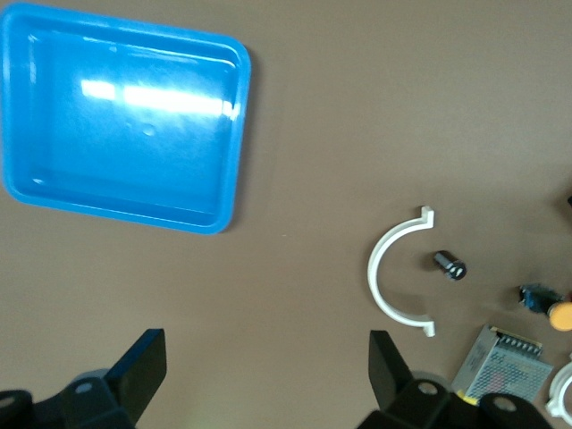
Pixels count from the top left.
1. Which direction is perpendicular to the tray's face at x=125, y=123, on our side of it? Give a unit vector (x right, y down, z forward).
(-0.05, 0.21, -0.98)
